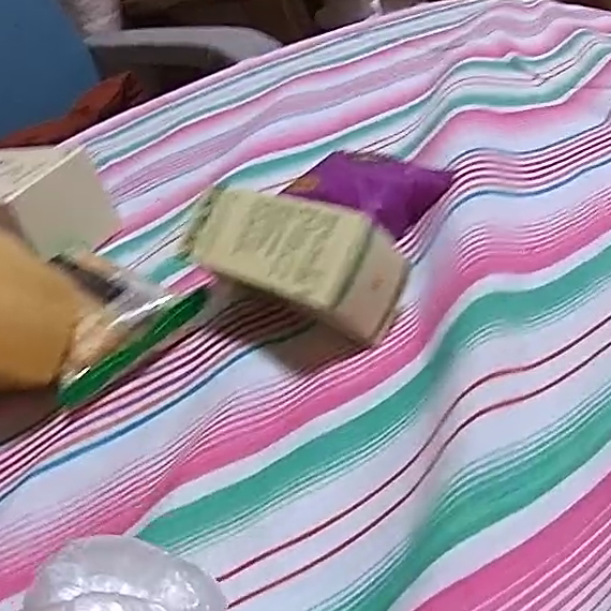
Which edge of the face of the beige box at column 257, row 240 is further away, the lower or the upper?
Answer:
upper
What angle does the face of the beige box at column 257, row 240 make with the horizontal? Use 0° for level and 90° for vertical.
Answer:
31°
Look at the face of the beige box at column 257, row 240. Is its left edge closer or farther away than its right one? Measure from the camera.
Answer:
farther away
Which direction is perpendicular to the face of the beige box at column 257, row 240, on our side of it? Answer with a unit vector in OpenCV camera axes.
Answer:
(-0.52, -0.41, -0.75)
